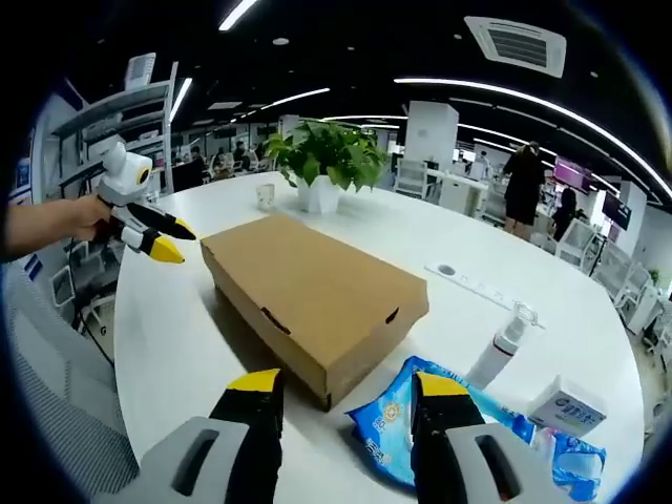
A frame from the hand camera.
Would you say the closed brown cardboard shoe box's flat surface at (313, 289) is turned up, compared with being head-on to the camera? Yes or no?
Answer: yes
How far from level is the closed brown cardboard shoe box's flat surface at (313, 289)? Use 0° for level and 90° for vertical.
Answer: 1°
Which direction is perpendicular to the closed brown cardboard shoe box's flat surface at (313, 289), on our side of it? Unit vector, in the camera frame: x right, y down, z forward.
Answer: x=0.03, y=-0.88, z=-0.48
